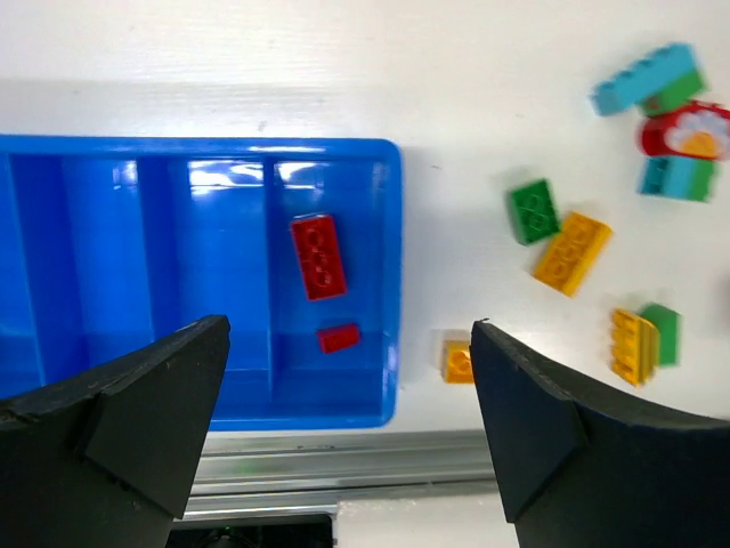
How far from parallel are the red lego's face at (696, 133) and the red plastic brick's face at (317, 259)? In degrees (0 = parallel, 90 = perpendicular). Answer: 3 deg
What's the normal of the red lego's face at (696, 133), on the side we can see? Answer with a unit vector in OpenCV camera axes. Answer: (0.05, 0.20, -0.98)
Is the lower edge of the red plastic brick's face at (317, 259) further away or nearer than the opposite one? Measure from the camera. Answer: Further away
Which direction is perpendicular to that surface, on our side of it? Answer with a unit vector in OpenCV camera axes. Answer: (0.11, 0.21, -0.97)
